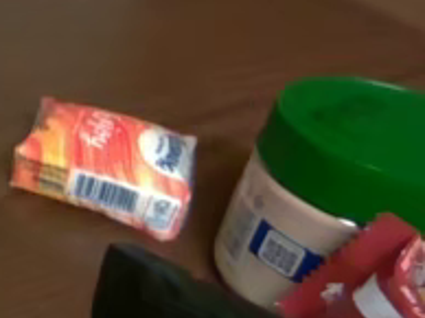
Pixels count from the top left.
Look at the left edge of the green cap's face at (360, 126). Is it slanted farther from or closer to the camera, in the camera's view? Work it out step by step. Normal (right, down, forward): (0.25, -0.79, -0.56)
Result: Closer to the camera.
